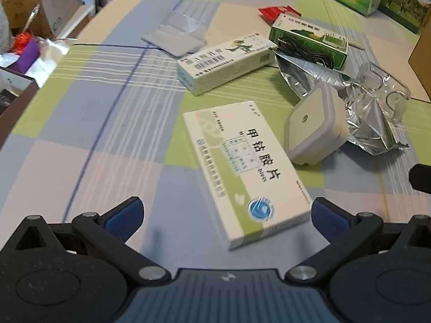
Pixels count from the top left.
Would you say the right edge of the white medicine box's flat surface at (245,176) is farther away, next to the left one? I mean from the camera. Yes.
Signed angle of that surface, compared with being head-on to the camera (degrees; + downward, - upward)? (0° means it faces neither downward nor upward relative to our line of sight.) -30
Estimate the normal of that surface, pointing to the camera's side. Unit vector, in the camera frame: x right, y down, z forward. [0.08, -0.55, -0.83]
